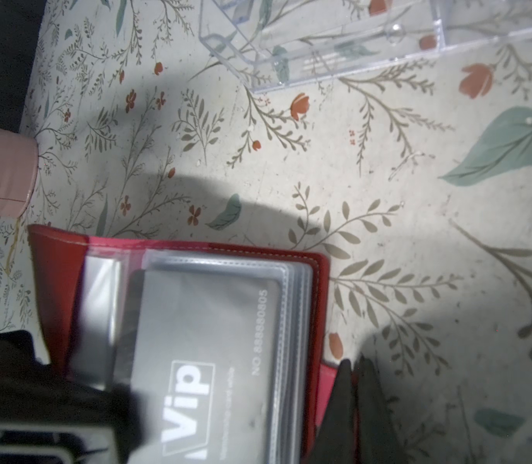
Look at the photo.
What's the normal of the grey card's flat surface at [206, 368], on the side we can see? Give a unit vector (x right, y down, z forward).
x=-0.51, y=-0.05, z=-0.86
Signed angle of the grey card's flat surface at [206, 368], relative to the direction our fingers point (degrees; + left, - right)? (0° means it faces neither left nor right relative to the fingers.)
12
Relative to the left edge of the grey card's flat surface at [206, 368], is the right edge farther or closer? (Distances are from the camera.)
Closer.
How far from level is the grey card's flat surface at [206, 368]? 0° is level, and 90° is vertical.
16 deg.
